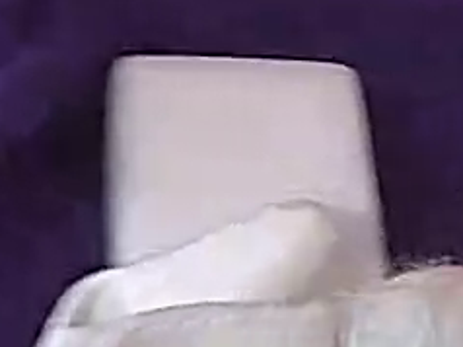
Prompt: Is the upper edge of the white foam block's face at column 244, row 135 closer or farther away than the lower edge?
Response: farther away

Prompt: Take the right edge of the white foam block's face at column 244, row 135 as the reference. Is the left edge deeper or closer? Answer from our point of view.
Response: closer

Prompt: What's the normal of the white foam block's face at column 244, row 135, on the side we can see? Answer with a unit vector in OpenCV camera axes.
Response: [0.14, -0.53, -0.84]

